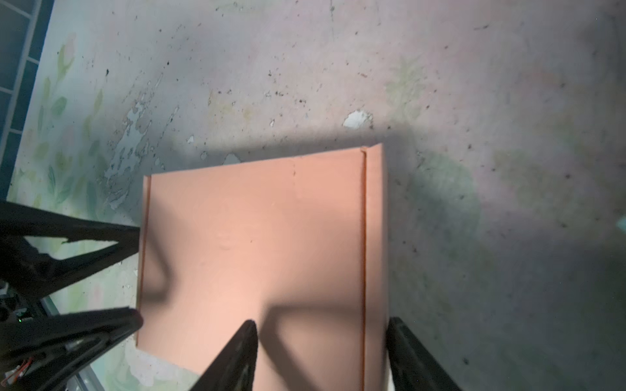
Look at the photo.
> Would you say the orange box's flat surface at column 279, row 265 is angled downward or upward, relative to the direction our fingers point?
Upward
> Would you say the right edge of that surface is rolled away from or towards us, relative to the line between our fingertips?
Towards us
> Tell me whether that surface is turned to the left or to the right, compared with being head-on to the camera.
To the left
